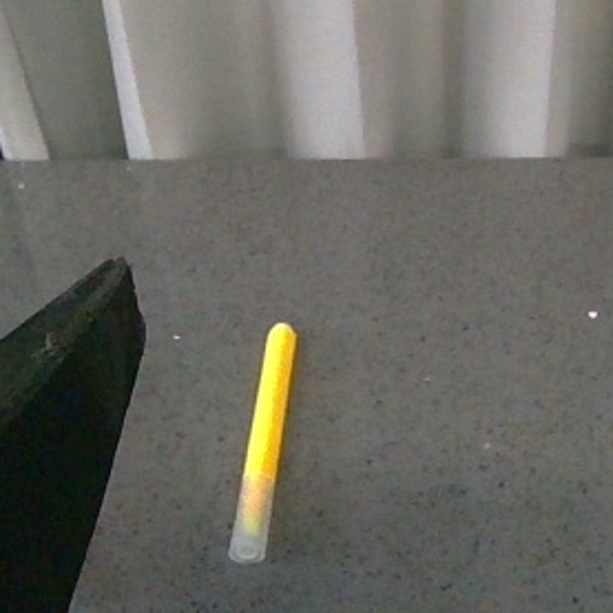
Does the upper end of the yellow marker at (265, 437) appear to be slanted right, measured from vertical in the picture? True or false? True
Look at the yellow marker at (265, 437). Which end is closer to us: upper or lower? Lower
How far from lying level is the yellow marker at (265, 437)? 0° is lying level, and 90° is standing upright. 5 deg
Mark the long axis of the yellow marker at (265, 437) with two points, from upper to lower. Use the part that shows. (283, 324) and (245, 562)
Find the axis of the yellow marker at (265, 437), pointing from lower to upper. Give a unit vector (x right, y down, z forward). [0.09, -0.72, 0.69]
